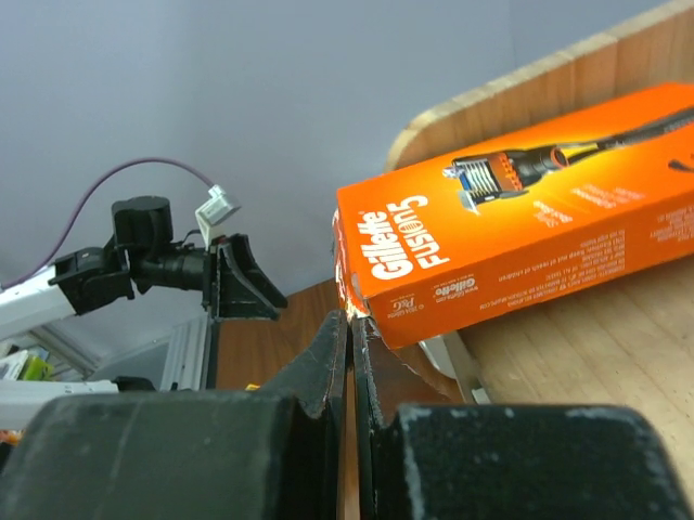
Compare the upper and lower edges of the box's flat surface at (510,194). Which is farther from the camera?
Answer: Upper
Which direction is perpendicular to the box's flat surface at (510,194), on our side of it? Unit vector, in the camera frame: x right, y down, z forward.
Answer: x=-0.26, y=-0.80, z=-0.54
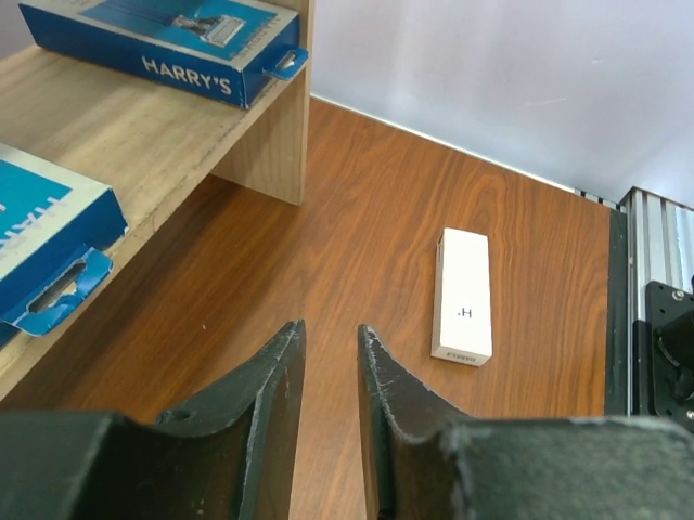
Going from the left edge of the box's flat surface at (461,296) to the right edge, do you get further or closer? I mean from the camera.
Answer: Further
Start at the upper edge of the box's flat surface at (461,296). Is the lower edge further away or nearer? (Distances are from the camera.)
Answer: Nearer
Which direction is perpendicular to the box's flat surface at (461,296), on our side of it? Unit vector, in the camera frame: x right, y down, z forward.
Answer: x=0.11, y=-0.59, z=-0.80
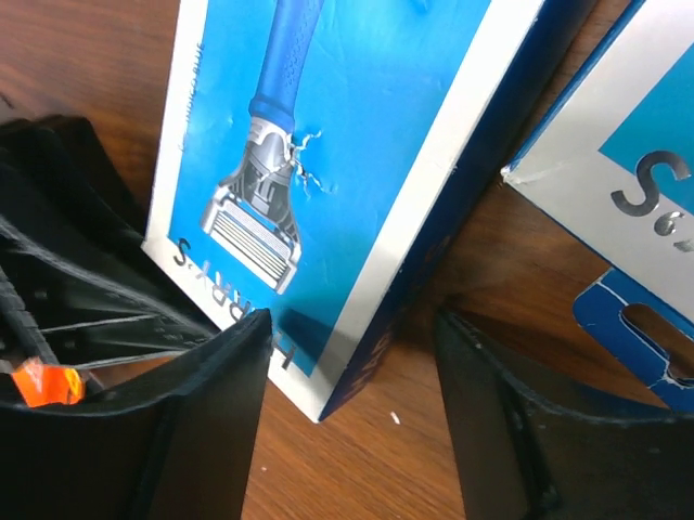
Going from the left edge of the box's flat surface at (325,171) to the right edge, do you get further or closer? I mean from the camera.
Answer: Closer
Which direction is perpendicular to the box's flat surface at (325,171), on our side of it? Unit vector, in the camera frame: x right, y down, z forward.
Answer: x=-0.59, y=0.21, z=-0.78
